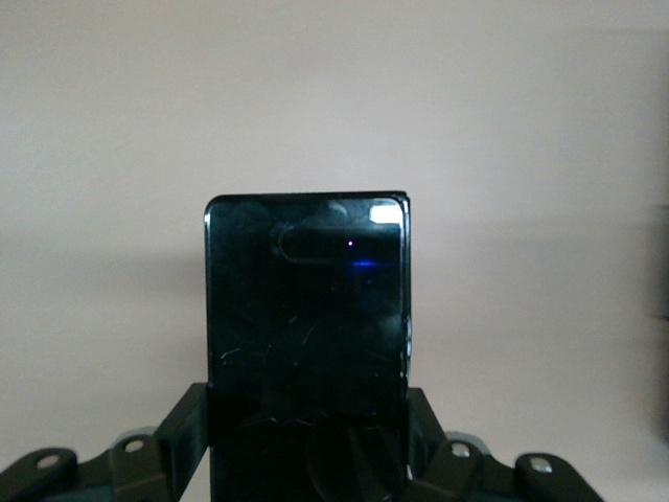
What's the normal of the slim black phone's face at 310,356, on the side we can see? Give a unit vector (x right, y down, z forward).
(-0.07, -0.01, -1.00)
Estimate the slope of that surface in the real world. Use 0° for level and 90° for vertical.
7°.
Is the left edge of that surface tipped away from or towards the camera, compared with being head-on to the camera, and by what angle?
8° away.
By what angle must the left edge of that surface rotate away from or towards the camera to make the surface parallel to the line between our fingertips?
Turn it 4° towards the camera.
